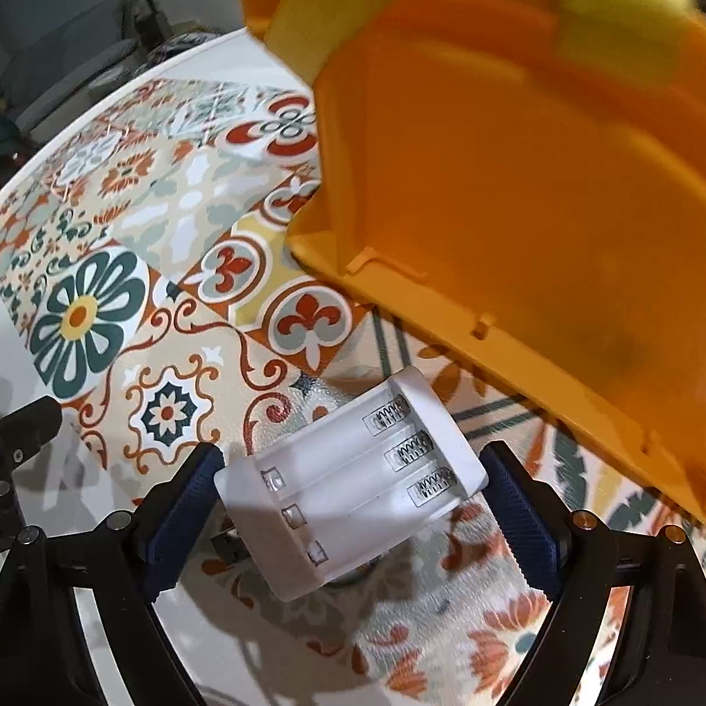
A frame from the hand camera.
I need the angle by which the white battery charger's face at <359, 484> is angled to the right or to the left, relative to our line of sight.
0°
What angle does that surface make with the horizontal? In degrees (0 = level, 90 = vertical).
2°
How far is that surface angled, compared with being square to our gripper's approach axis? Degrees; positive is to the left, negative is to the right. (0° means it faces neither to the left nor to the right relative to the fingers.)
1
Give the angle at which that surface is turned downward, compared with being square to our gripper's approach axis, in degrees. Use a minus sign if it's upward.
-41
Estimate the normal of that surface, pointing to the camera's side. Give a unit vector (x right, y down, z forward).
[-0.01, -0.43, -0.90]
